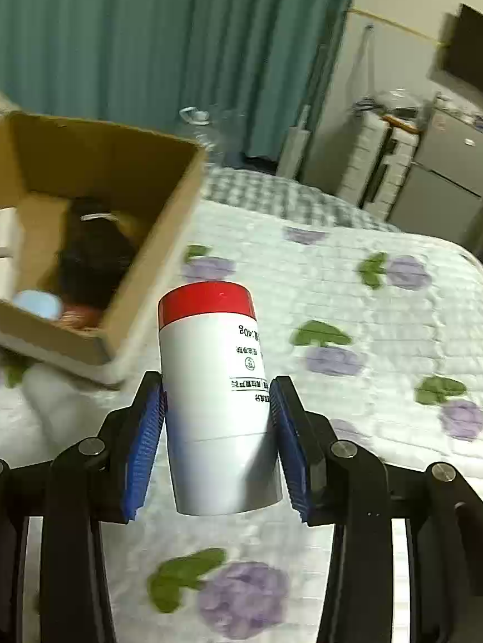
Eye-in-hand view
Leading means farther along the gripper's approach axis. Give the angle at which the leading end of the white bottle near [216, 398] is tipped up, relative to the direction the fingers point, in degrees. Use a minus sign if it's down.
57
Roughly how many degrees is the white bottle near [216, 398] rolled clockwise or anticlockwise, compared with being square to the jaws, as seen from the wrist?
anticlockwise by 10 deg
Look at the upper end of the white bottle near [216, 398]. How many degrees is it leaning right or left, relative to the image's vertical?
left by 8 deg
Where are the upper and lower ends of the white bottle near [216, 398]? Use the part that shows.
[200, 282] and [233, 513]
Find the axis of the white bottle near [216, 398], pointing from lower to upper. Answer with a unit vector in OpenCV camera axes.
(-0.16, -0.96, 0.22)
